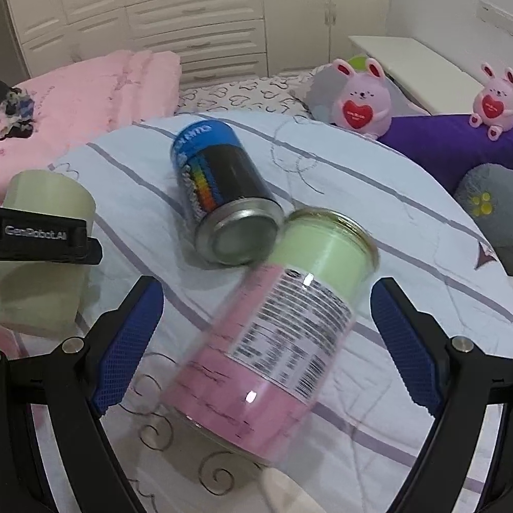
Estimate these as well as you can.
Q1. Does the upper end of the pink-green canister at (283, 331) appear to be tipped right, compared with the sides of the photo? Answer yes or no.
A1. yes

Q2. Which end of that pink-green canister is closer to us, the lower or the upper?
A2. the lower end

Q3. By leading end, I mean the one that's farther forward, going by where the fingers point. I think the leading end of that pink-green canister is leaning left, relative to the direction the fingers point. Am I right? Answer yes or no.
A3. no

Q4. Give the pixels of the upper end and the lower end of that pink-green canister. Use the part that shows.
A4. (344, 216) and (214, 439)

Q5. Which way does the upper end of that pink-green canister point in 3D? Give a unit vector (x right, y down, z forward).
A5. [0.51, -0.72, 0.47]

